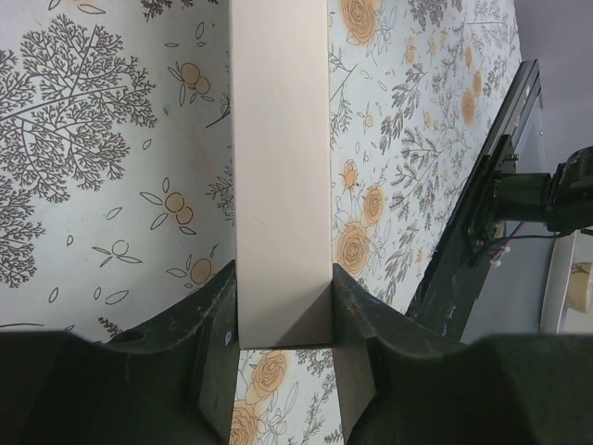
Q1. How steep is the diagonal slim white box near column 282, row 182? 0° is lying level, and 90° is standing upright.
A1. 3°.

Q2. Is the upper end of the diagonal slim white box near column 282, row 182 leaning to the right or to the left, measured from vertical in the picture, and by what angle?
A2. 2° left.

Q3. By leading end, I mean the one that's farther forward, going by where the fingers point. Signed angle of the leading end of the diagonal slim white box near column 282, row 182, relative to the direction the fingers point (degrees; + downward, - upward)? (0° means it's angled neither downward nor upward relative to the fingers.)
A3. -43

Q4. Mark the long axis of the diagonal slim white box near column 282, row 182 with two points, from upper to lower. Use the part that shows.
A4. column 276, row 0 and column 286, row 347

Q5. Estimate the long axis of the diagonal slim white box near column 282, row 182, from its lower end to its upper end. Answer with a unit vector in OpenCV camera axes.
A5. x=-0.03, y=-1.00, z=-0.04

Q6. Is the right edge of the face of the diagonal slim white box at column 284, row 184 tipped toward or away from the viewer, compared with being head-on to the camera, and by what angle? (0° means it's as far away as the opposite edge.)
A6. 5° away.

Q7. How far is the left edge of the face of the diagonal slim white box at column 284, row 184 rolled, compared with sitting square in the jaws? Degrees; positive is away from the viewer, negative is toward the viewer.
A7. -6

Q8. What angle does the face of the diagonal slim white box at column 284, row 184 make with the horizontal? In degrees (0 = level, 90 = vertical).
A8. 39°.

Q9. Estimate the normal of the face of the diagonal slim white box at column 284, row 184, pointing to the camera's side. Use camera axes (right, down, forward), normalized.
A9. x=0.12, y=0.04, z=-0.99

